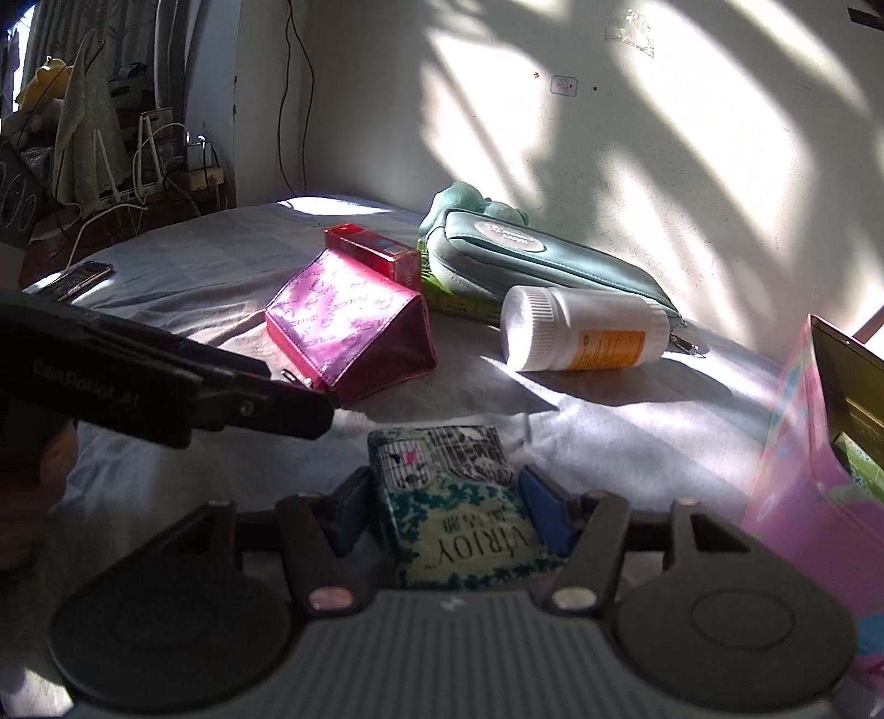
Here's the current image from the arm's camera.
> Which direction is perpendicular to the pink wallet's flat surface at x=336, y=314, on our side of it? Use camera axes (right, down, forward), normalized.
x=-0.35, y=-0.50, z=-0.79
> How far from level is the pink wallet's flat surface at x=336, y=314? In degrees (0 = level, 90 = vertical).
36 deg.
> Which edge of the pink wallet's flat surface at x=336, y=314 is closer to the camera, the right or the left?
The right edge.
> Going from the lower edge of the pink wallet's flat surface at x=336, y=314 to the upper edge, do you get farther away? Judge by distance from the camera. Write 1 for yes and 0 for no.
1
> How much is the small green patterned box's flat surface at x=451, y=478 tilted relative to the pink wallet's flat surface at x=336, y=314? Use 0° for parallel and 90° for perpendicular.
37 deg.
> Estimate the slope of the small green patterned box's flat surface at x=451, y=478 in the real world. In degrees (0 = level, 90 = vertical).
4 deg.
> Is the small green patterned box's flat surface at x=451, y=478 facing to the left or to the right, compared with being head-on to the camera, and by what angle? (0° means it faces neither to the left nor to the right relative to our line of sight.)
To the right by 11 deg.
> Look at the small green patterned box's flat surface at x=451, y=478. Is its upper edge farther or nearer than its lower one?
Farther.
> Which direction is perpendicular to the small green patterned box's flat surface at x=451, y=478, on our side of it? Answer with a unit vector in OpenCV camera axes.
x=0.14, y=-0.82, z=-0.56
